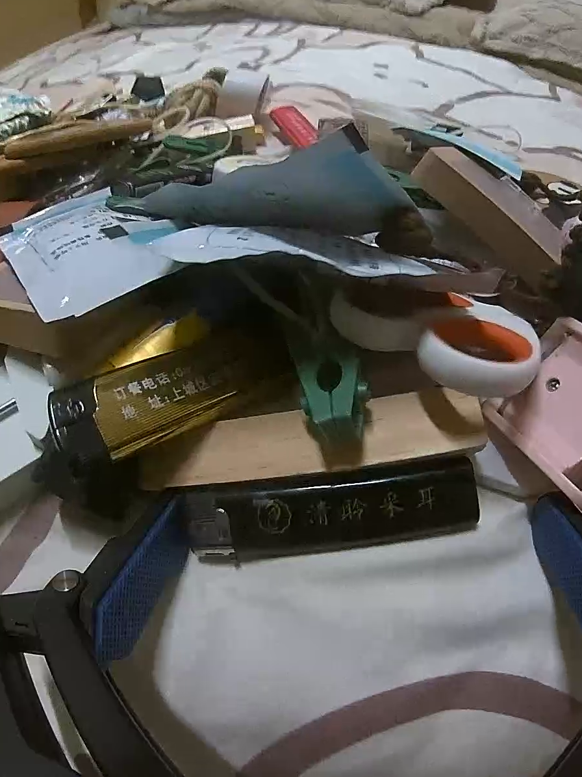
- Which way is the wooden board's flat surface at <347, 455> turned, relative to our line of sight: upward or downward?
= upward
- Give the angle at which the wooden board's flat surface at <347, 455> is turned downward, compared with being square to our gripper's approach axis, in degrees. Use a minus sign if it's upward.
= -34
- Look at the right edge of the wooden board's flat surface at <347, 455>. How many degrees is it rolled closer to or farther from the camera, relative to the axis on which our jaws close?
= farther from the camera by 1°
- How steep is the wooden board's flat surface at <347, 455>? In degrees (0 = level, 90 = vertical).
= 14°
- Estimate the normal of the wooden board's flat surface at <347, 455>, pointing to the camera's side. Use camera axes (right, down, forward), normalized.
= (-0.16, -0.31, -0.94)
